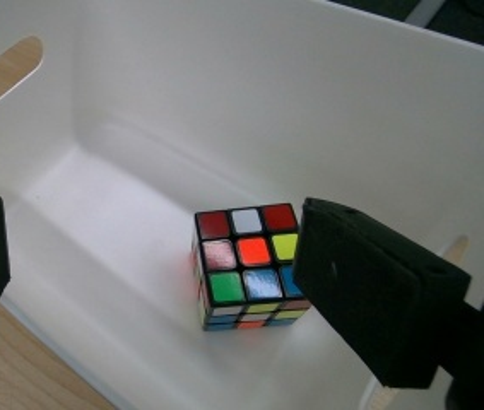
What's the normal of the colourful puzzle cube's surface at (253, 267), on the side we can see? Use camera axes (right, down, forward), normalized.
x=0.14, y=-0.49, z=-0.86
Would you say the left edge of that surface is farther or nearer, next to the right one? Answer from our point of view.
nearer
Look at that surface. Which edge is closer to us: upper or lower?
lower
